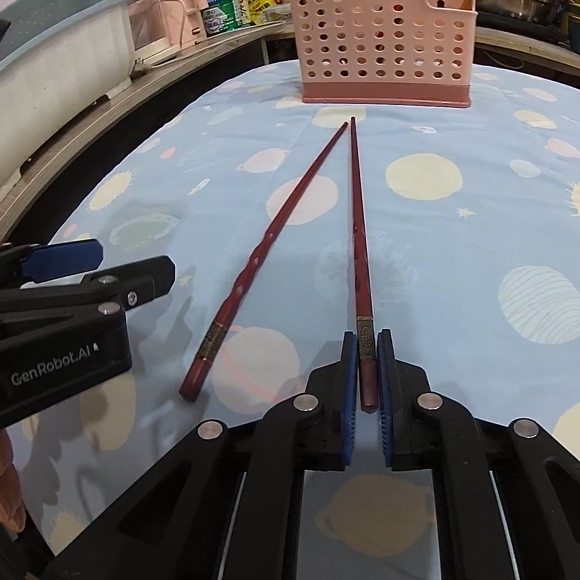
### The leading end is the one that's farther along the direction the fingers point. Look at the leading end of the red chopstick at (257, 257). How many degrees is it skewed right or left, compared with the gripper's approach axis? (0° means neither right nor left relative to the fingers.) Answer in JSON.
{"direction": "right", "degrees": 18}

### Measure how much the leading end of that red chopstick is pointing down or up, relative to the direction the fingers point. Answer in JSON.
{"direction": "up", "degrees": 37}

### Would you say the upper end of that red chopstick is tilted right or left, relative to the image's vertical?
right

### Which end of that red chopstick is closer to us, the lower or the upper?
lower

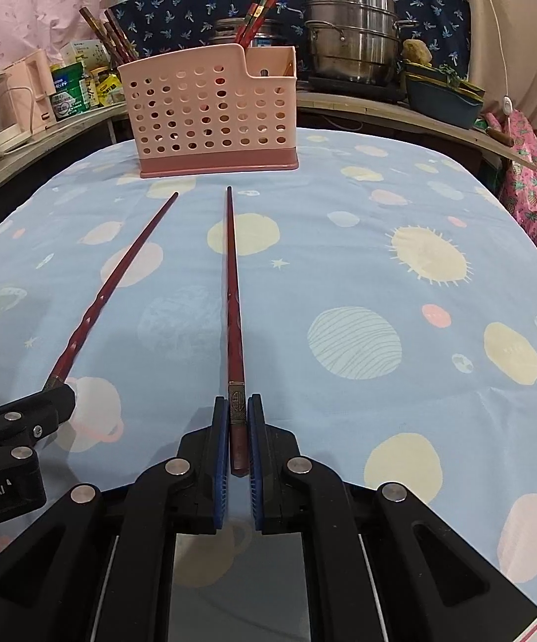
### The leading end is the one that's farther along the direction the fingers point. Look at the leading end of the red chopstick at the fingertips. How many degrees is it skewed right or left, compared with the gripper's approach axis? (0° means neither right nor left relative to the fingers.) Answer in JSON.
{"direction": "left", "degrees": 3}

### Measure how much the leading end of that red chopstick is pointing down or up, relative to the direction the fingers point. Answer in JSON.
{"direction": "up", "degrees": 34}

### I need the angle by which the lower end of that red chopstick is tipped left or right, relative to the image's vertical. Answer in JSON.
{"direction": "right", "degrees": 2}

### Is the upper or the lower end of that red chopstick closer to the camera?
lower

